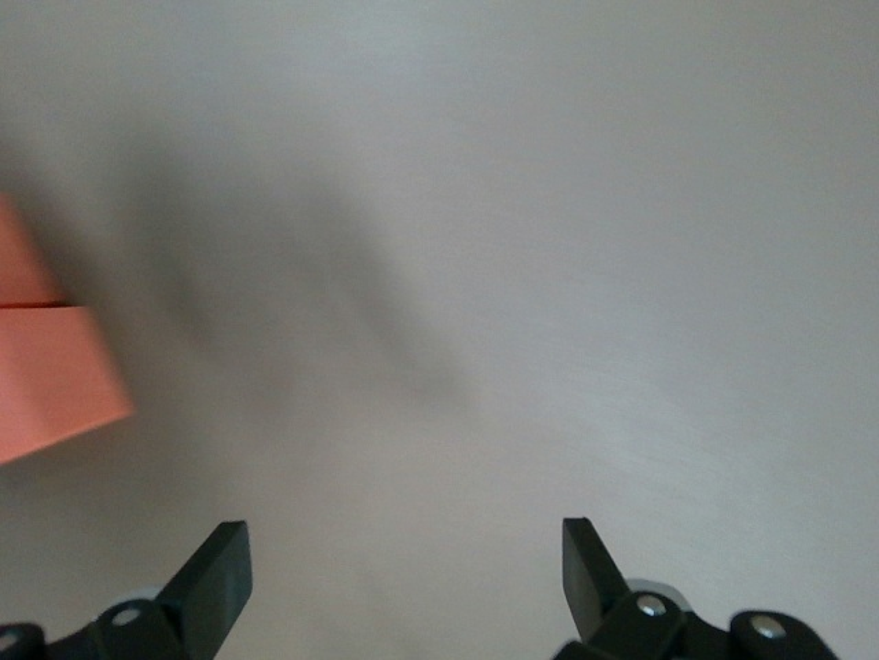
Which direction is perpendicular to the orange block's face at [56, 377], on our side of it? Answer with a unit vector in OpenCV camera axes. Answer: x=0.92, y=-0.38, z=-0.06
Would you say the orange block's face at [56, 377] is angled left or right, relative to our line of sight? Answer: right
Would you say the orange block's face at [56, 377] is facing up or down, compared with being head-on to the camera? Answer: up
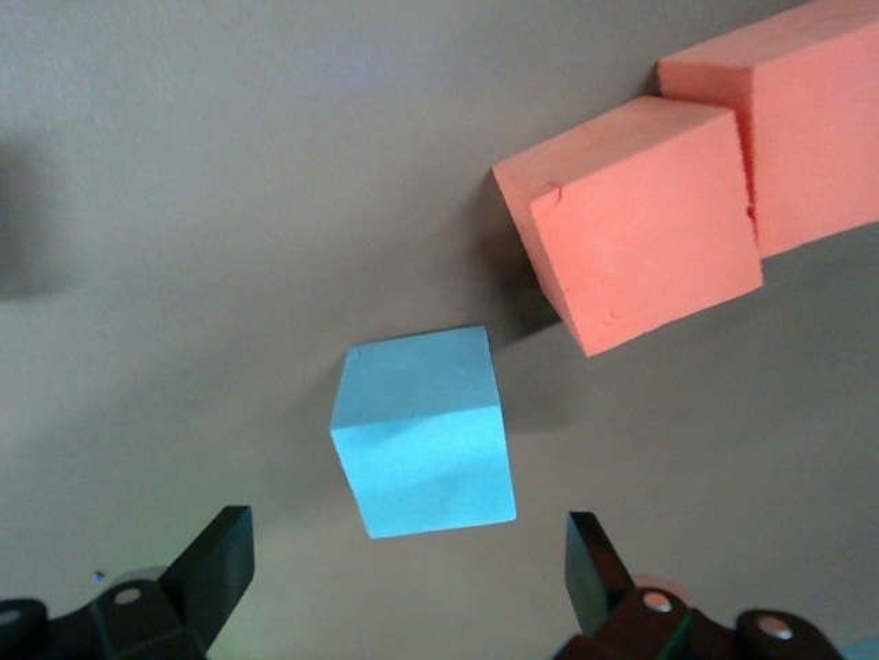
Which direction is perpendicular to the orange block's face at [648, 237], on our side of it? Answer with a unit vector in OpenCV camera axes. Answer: x=0.07, y=0.47, z=-0.88
